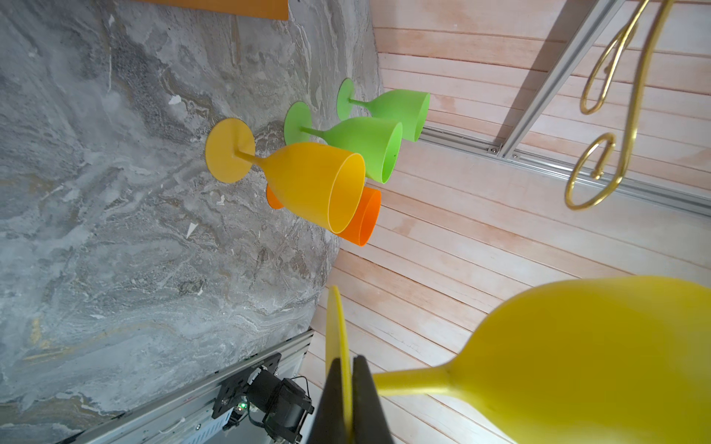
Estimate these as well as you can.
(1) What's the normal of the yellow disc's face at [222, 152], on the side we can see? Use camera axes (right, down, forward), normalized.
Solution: x=0.88, y=0.35, z=-0.33
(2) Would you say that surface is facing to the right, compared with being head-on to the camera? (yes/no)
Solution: Yes
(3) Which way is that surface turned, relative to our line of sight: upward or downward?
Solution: Down
